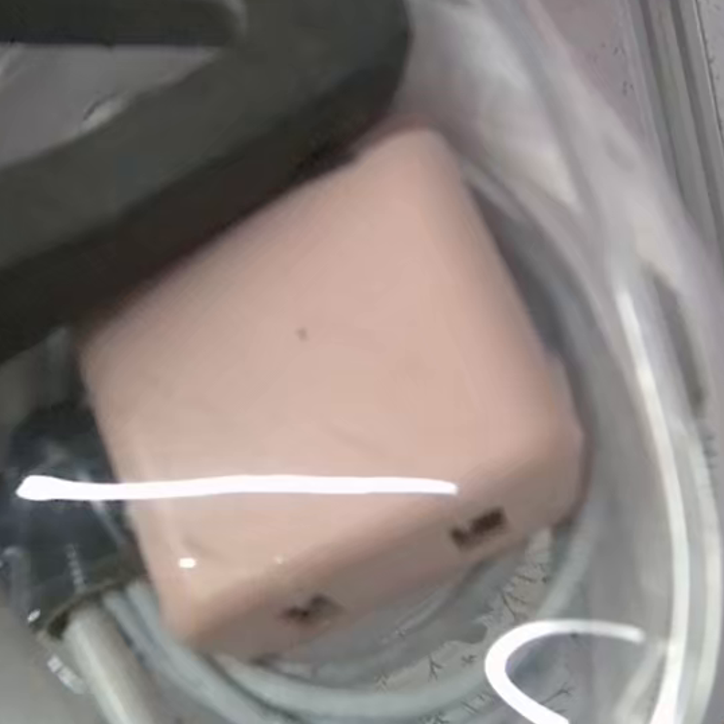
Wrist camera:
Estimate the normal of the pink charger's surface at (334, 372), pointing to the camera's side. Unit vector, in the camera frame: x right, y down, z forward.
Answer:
x=-0.14, y=-0.35, z=-0.93
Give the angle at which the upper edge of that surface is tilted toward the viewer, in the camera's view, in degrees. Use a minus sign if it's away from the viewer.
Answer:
-20
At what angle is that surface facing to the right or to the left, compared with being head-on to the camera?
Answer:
11 degrees left
